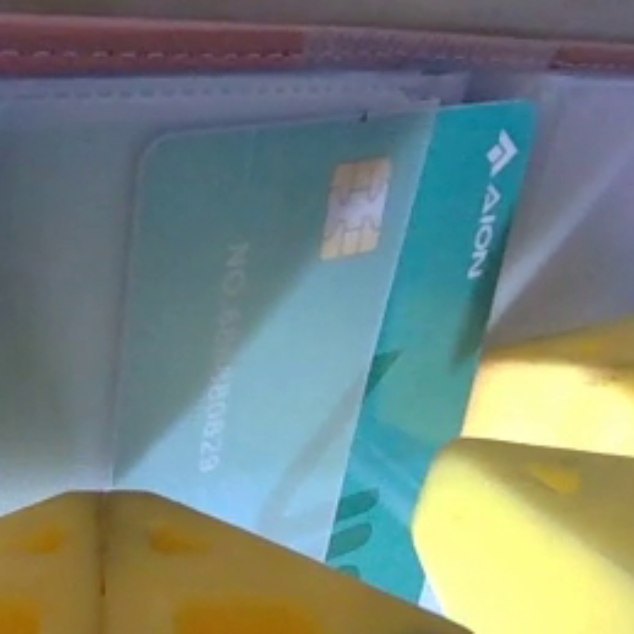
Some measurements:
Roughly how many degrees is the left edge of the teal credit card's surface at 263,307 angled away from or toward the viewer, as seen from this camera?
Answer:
43 deg toward
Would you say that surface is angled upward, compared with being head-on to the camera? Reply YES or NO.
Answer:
NO
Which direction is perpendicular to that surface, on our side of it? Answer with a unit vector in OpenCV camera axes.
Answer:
(0.67, 0.38, -0.64)
